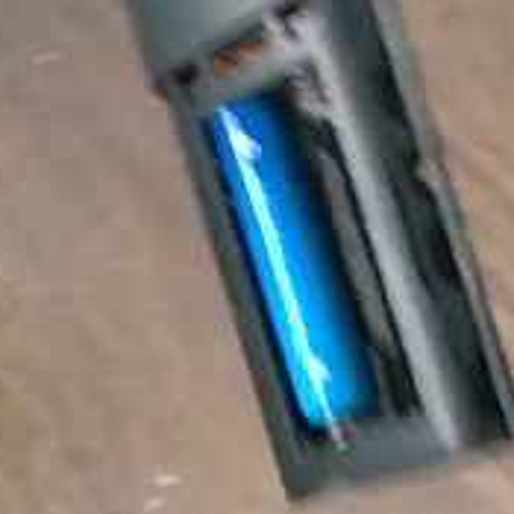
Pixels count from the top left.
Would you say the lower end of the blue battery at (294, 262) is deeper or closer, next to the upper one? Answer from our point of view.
Closer.
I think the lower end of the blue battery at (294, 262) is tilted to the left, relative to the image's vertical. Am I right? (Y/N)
N
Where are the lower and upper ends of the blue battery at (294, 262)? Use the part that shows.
(343, 422) and (244, 98)
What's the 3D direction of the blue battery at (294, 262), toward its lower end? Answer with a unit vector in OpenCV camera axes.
[0.28, 0.94, -0.21]
